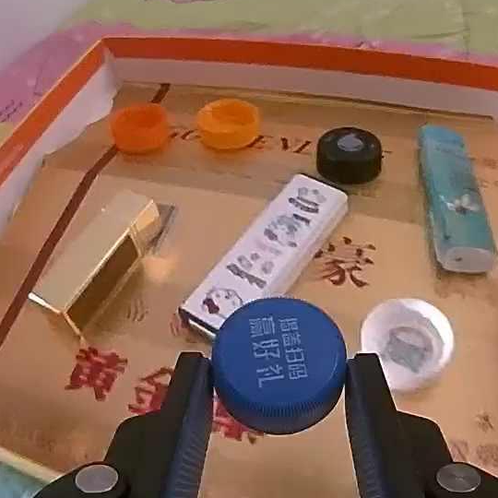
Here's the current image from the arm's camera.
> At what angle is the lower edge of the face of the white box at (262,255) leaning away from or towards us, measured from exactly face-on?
37 deg towards.
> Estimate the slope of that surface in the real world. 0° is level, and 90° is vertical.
4 deg.
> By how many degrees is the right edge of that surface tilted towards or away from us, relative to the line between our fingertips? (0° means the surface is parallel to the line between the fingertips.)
5 deg towards.
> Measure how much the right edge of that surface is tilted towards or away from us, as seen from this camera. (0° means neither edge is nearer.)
8 deg towards.
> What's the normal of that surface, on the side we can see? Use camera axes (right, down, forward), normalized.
x=-0.12, y=-0.61, z=-0.78
